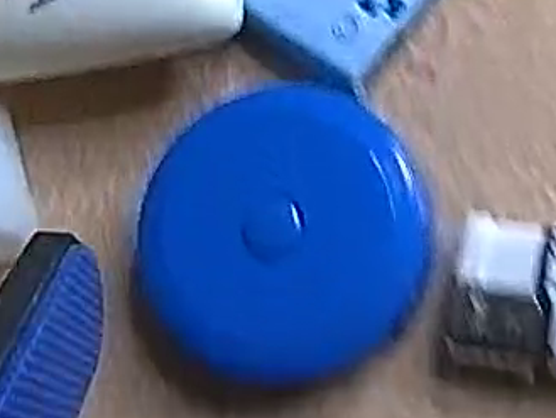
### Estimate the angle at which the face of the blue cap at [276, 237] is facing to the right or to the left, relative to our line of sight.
To the left by 17 degrees.

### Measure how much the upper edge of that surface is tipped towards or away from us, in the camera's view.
Away from us by 9 degrees.

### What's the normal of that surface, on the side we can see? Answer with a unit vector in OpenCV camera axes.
(-0.28, -0.18, -0.94)

